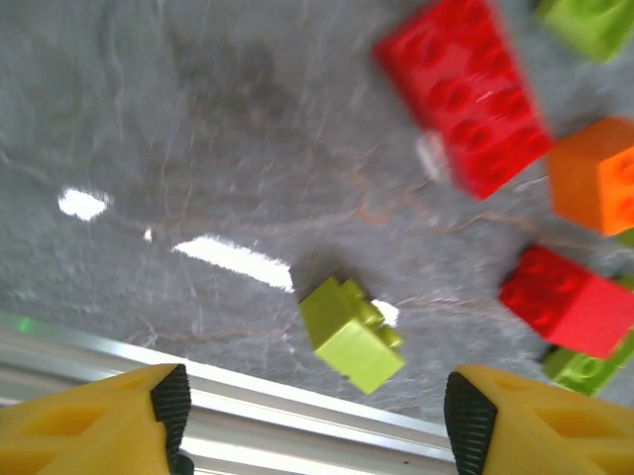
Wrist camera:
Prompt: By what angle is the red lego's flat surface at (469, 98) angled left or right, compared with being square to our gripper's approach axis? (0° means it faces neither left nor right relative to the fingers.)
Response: right by 12 degrees

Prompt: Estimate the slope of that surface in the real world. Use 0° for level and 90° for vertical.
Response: 1 degree

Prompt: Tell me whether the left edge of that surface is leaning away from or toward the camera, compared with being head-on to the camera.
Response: toward the camera

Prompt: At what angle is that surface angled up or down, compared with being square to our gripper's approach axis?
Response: up by 3 degrees

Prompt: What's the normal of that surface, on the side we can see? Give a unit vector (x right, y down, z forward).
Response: (0.21, 0.38, -0.90)

